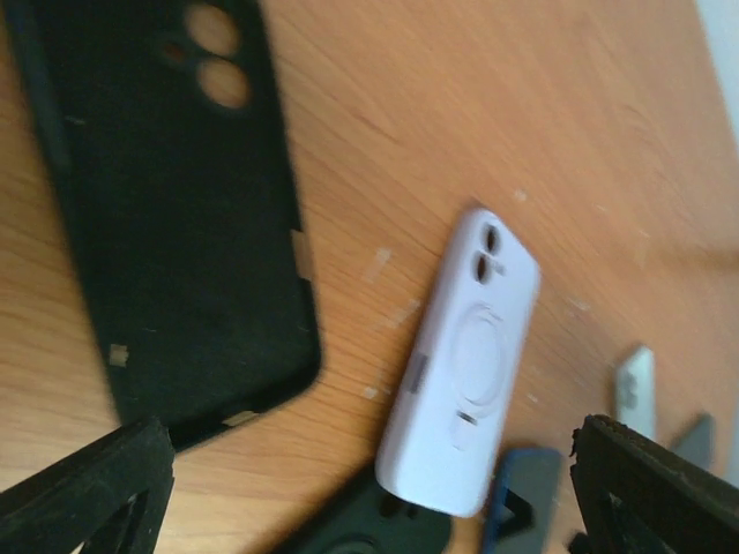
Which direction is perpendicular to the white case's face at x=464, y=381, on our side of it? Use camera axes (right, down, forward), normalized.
x=0.69, y=0.00, z=-0.73

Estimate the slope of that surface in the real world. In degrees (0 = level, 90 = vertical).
5 deg

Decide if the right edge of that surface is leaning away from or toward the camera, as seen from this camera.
away

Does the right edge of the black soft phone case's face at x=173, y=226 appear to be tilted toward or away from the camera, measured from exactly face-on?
away

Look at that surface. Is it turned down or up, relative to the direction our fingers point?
up

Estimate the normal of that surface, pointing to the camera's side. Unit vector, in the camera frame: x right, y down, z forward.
x=0.64, y=0.07, z=-0.77

